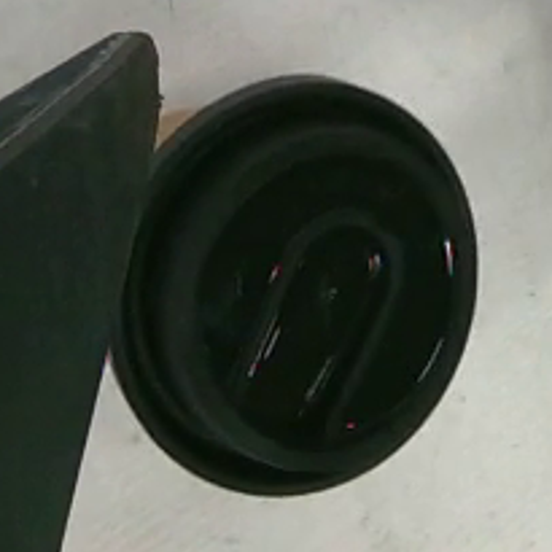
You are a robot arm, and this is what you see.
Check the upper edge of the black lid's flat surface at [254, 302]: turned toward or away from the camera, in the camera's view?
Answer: toward
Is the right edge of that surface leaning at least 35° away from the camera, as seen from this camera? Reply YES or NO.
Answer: NO
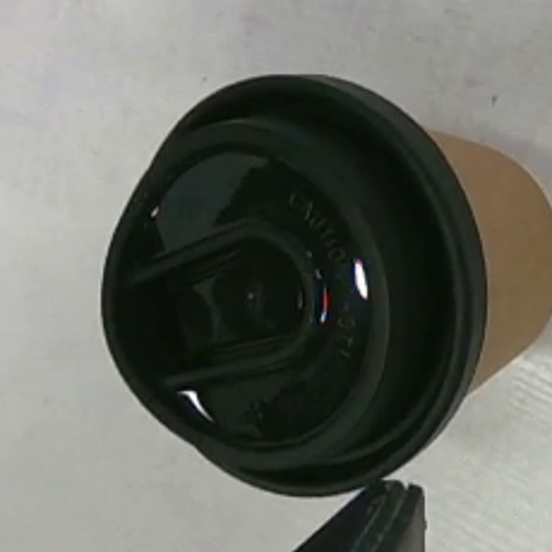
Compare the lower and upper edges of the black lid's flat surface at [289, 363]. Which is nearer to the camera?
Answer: the upper edge
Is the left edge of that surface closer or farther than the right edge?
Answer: farther
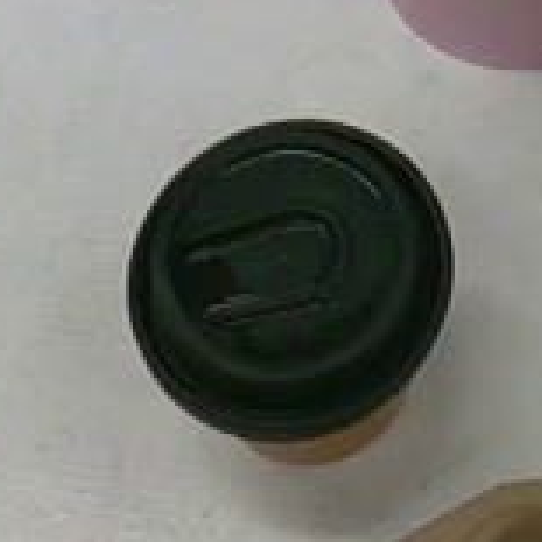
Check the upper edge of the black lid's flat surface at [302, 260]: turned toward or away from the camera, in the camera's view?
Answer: away
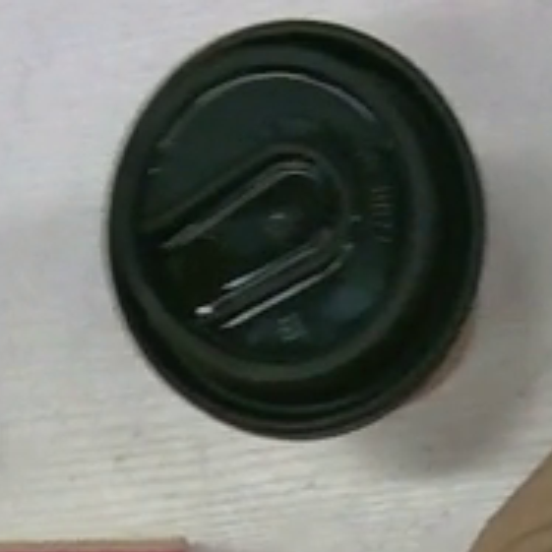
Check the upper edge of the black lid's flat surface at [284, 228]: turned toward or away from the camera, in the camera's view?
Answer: away
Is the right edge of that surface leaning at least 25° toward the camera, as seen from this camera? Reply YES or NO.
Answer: NO
